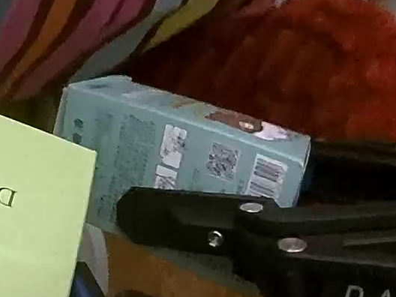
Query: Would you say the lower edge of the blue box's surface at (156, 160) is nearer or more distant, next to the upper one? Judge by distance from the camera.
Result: more distant
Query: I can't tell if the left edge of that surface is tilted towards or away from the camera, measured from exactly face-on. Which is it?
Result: away from the camera
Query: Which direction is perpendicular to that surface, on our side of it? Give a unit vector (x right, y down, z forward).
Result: [-0.19, 0.29, -0.94]
